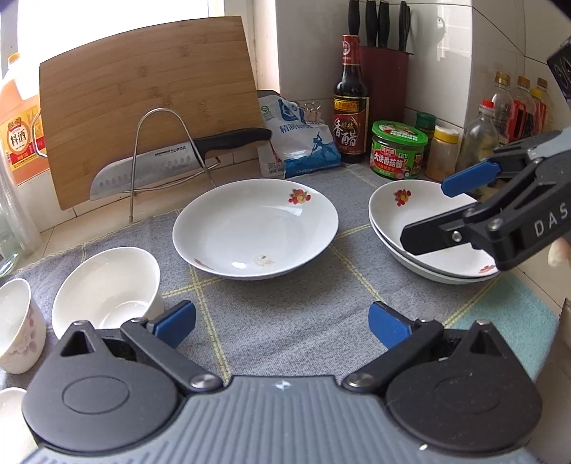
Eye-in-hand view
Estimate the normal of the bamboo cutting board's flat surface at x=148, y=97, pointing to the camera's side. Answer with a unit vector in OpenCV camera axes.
[0.48, 0.21, -0.85]
